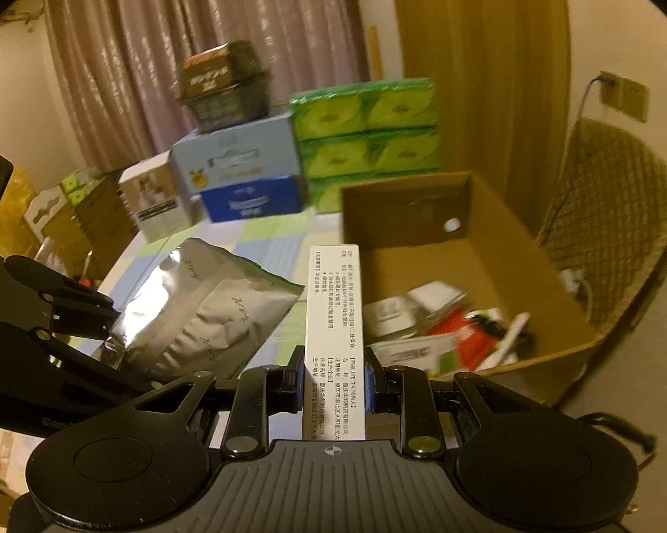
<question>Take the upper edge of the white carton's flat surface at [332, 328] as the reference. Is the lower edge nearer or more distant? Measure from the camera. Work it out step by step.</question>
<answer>Normal (right, down, forward): (-0.04, -0.59, -0.81)
Result: Nearer.</answer>
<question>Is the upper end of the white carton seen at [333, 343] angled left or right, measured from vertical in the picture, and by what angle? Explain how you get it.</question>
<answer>Ends: upper [335, 245]; lower [332, 440]
Result: 1° right.</answer>
